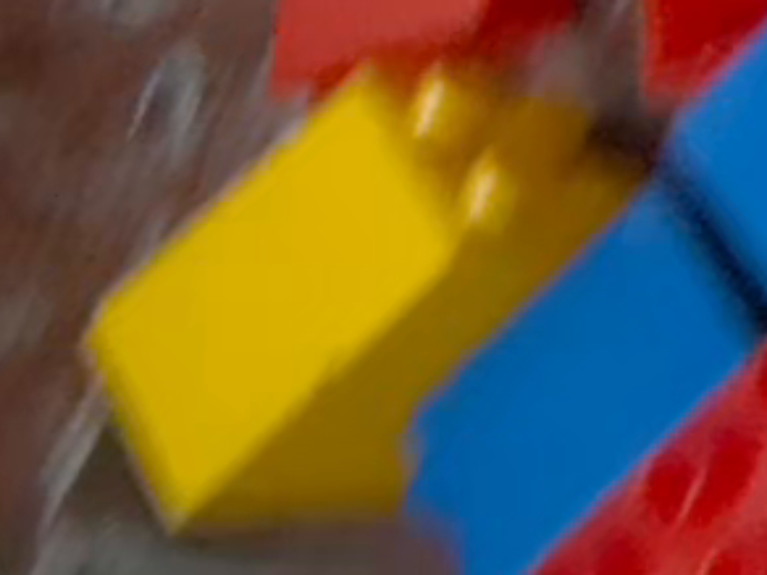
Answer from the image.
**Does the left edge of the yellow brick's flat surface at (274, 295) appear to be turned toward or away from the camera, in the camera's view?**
away

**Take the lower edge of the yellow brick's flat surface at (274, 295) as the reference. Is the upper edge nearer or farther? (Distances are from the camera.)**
farther

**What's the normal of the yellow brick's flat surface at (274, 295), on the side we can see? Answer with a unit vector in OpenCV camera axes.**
x=-0.69, y=-0.15, z=-0.71

